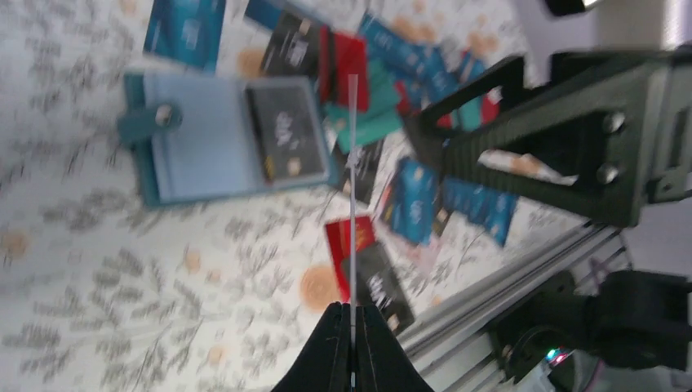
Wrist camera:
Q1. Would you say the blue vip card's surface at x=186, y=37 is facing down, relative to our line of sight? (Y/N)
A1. N

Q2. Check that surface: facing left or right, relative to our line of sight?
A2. right

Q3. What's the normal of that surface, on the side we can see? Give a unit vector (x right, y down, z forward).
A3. [0.52, -0.22, -0.82]

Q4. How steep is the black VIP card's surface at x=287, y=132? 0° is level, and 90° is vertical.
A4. 8°

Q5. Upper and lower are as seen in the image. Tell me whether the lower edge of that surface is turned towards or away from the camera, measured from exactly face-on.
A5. towards

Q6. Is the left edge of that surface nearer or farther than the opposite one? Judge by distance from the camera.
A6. nearer

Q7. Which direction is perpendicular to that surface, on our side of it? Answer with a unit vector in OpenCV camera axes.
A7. [0.40, -0.21, -0.89]

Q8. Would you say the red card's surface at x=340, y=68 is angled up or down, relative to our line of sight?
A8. up

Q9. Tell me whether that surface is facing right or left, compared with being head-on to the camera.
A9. right

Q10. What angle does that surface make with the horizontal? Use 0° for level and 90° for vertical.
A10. 4°

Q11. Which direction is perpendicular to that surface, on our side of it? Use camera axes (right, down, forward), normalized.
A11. [0.47, -0.25, -0.85]

